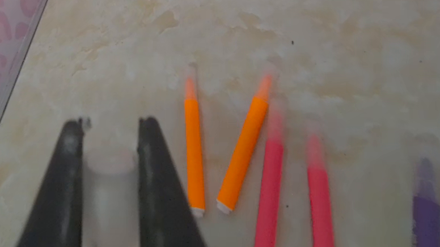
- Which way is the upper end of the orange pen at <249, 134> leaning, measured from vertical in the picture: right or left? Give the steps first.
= Ends: upper <273, 63>; lower <223, 212>
Result: right
